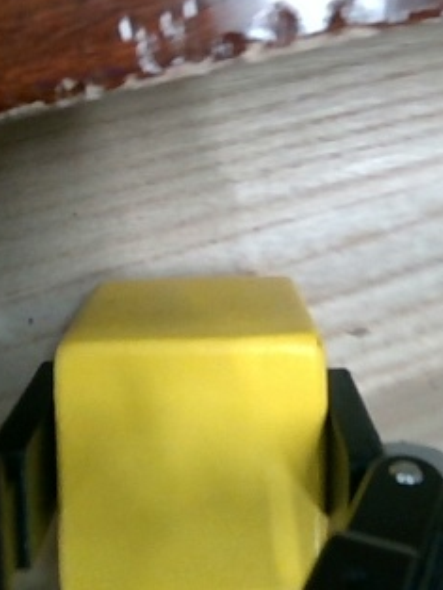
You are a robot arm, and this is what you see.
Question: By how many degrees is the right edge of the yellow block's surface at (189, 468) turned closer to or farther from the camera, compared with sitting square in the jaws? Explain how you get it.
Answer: Normal (right, down, forward): (0.00, 0.16, -0.99)
Line between the fingertips: (1.00, -0.01, -0.03)
Result: farther from the camera by 2°

